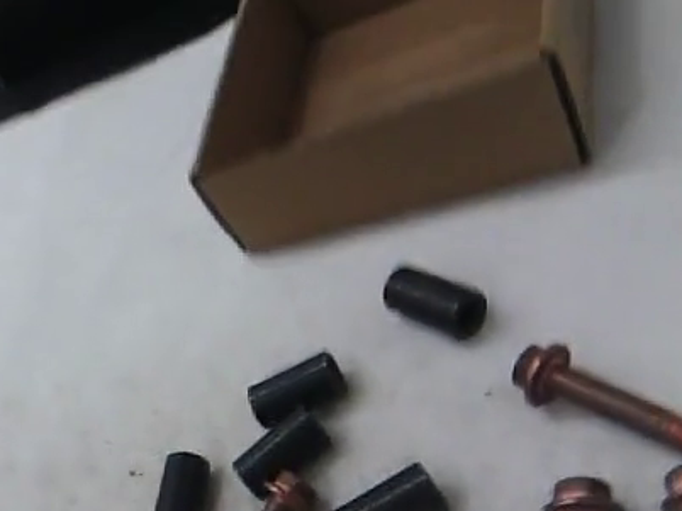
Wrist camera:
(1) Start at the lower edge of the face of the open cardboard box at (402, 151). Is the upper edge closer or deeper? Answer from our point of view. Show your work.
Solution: Normal (right, down, forward): x=-0.15, y=0.70, z=-0.70
Result: Closer.
